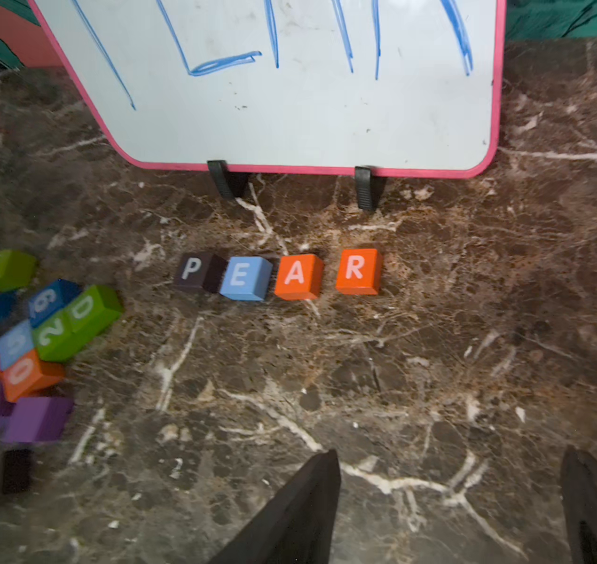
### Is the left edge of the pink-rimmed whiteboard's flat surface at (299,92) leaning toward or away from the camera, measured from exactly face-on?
Away.

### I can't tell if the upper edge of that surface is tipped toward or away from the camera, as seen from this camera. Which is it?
Toward.

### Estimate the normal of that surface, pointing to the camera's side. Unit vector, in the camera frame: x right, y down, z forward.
[-0.50, 0.57, -0.65]

